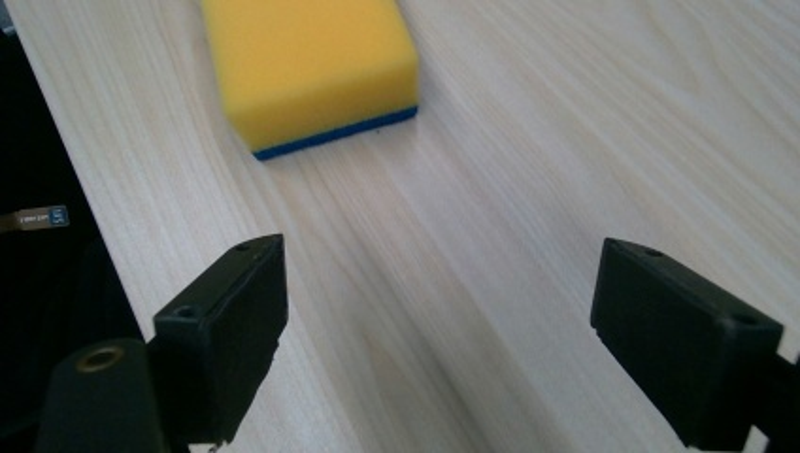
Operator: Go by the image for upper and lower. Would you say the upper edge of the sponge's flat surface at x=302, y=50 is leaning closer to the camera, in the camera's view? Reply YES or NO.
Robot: NO
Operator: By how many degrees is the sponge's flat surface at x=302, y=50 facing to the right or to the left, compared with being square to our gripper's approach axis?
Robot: 1 degree left.
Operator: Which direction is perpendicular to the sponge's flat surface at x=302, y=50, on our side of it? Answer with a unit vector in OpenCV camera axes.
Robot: (0.00, -0.29, -0.96)
